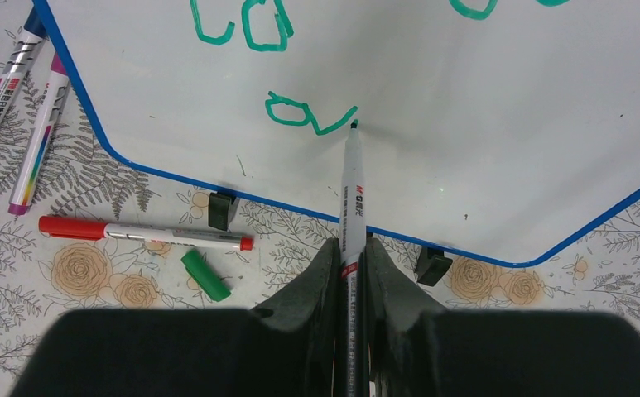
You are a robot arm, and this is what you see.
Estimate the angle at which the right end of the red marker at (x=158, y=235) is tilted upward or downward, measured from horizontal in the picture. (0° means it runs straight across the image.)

5 degrees down.

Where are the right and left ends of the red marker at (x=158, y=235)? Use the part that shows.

(x=253, y=242) and (x=38, y=225)

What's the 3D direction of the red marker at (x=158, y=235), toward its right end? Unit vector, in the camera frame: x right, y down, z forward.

(1.00, 0.09, -0.01)

